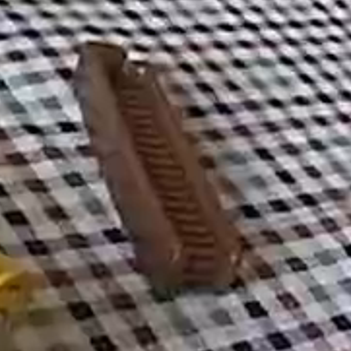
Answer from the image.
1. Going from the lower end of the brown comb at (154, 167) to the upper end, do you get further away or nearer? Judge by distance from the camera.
Further away
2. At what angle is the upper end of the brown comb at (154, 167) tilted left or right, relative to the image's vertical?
Left by 24 degrees
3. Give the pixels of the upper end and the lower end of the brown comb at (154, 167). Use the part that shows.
(94, 39) and (208, 298)
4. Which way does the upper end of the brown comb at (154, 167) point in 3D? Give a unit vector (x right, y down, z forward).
(-0.33, -0.66, 0.68)
